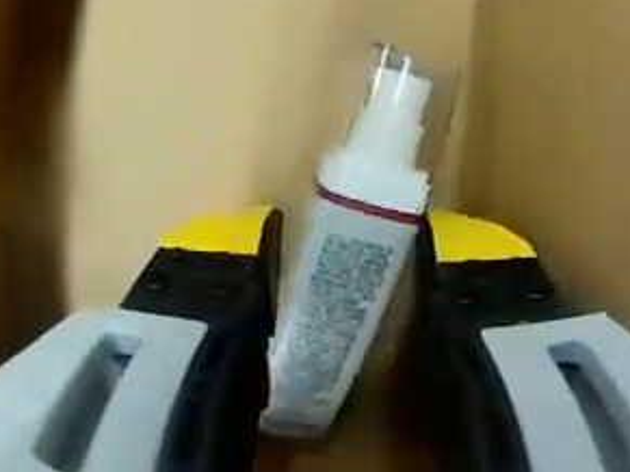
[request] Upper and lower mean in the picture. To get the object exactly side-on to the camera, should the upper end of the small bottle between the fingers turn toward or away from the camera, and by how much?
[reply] turn it 12° away from the camera
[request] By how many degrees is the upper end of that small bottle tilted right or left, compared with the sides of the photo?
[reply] 18° right
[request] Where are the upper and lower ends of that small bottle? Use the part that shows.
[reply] x=411, y=53 and x=284, y=438
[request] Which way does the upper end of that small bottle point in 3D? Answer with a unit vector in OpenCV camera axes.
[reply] [0.30, -0.94, -0.16]
